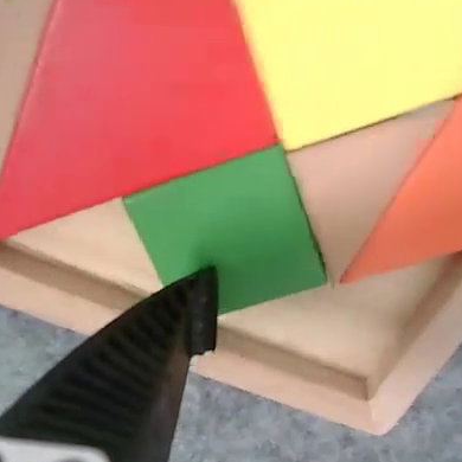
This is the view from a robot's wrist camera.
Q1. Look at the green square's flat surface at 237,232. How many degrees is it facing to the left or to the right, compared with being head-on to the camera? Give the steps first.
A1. Normal (right, down, forward): x=-0.04, y=0.50, z=-0.87
Result: 2° left

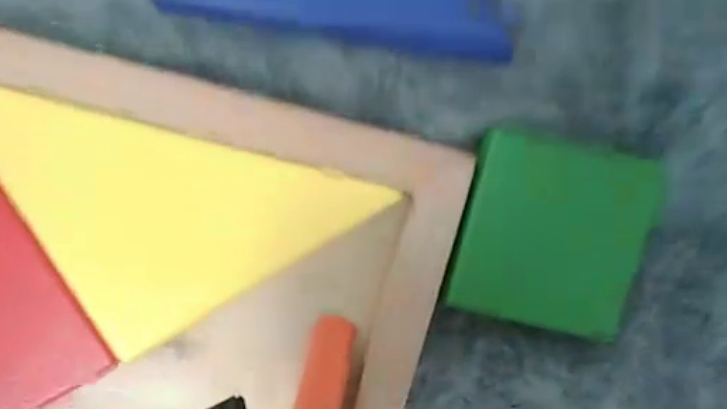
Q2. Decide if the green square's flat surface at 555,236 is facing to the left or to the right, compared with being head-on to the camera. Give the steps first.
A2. Normal (right, down, forward): x=0.08, y=-0.02, z=-1.00
Result: right

